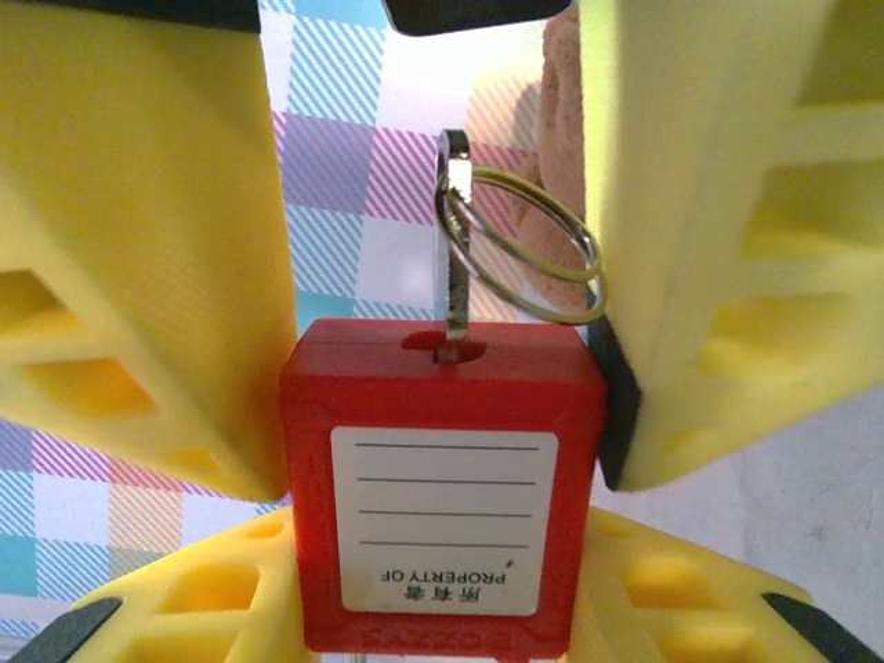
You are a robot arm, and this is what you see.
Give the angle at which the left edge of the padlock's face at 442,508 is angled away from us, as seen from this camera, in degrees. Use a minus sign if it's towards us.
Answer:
-1
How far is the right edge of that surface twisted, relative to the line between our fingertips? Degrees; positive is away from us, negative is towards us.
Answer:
0
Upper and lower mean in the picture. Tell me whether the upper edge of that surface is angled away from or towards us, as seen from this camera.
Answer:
towards
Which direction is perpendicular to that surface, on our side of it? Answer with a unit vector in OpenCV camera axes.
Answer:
(0.01, 0.35, -0.94)
